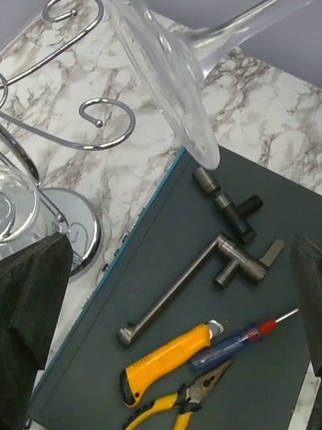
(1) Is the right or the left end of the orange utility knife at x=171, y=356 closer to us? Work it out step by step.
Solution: Ends: right x=220, y=324; left x=118, y=390
Axis, left to right (right, down, forward): (0.86, -0.42, 0.30)
Result: The left end
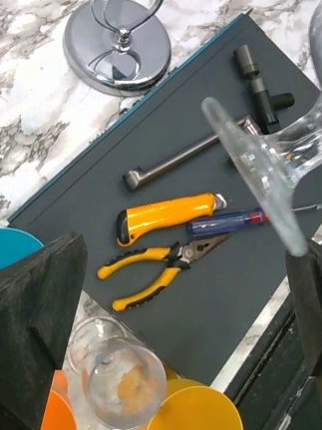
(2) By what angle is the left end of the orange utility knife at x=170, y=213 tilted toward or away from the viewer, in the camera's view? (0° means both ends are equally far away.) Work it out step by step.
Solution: Ends: left x=113, y=229; right x=225, y=199
Axis, right to left (right, down, forward): (-0.91, 0.24, -0.33)
Result: Toward the viewer by 21°
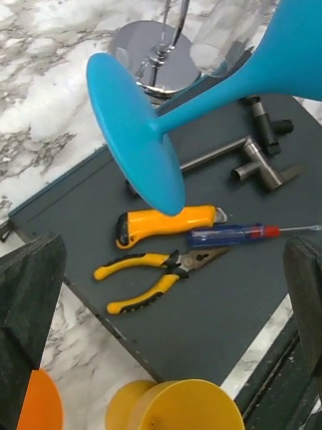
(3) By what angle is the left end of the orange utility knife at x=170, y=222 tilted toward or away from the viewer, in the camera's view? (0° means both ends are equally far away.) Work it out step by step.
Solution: Ends: left x=114, y=232; right x=226, y=212
Axis, right to left (right, down, forward): (-0.91, 0.14, -0.40)
Result: Toward the viewer by 25°
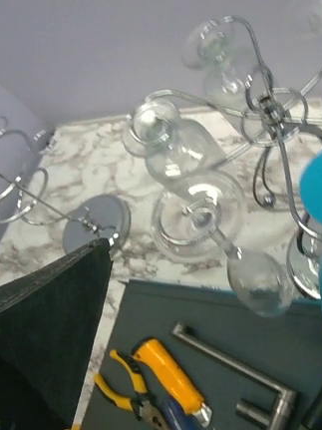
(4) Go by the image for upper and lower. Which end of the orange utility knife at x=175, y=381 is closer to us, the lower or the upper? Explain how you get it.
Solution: Ends: upper x=142, y=340; lower x=209, y=424
Axis, lower to upper (right, down, forward): (-0.58, -0.55, 0.60)
Result: The lower end
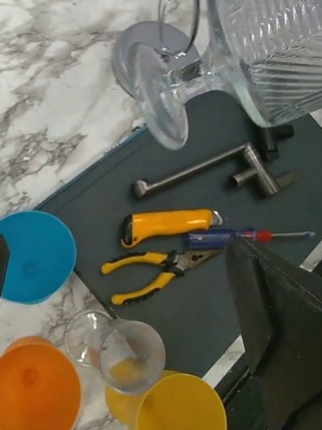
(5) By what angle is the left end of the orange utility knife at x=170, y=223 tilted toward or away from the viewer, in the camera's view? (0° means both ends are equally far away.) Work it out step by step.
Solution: Ends: left x=119, y=230; right x=221, y=216
Axis, right to left (right, down, forward): (-0.91, 0.11, -0.39)
Result: Toward the viewer by 25°
